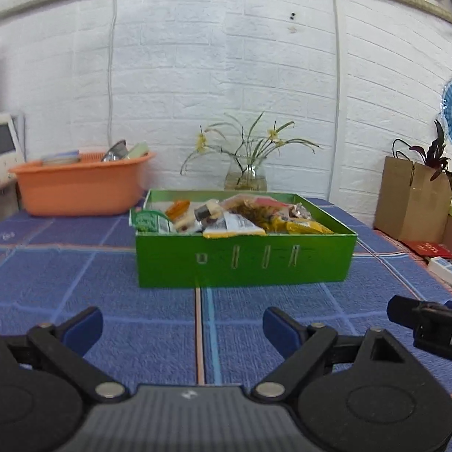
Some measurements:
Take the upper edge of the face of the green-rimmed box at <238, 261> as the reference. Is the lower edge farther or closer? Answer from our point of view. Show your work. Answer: Normal (right, down, forward): x=0.17, y=0.38, z=-0.91
Result: Farther.
